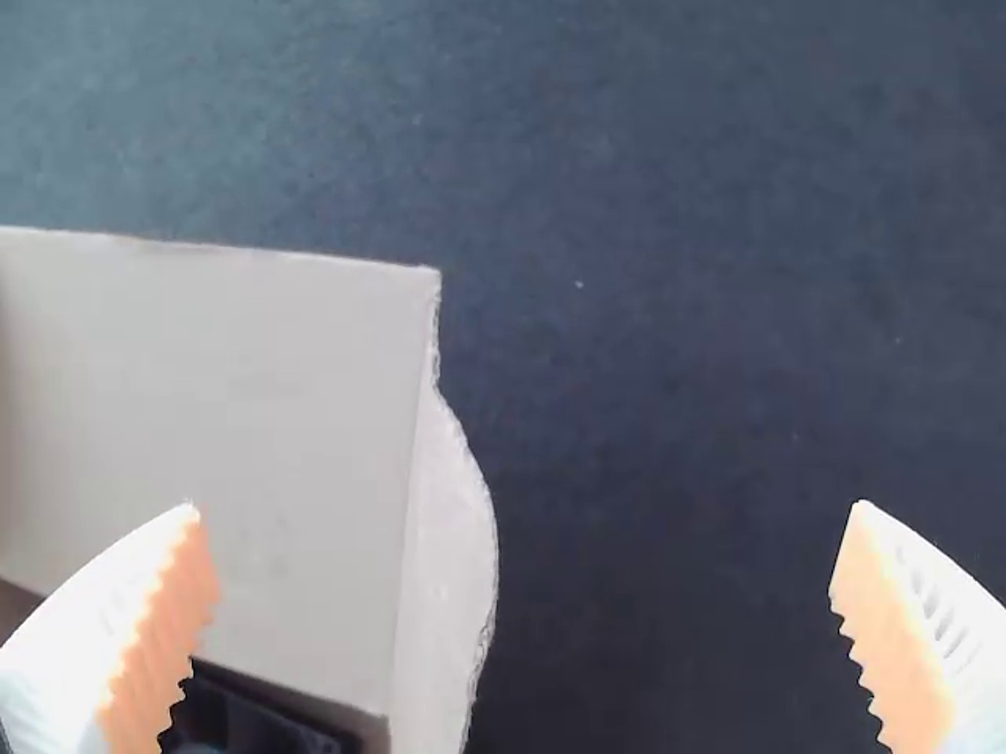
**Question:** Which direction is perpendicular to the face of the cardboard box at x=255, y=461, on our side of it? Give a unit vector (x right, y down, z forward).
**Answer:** [-0.19, 0.20, -0.96]

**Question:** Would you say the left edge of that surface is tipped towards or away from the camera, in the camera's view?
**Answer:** Away

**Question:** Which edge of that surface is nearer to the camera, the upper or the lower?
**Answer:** Upper

